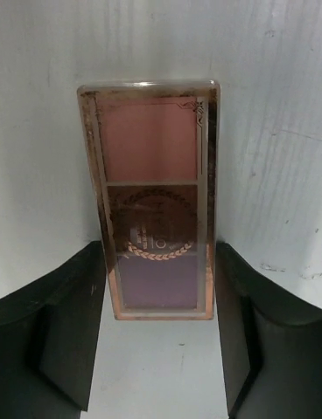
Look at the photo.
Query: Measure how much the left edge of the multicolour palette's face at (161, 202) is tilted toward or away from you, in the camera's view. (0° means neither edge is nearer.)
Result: 4 degrees away from me
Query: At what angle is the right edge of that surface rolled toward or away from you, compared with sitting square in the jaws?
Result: 2 degrees toward me
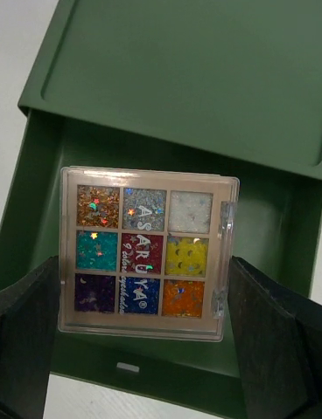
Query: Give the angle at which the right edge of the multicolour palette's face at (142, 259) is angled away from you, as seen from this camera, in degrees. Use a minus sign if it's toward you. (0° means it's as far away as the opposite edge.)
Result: -3
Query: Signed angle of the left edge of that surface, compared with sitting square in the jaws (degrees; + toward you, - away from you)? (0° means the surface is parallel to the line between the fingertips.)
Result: -3
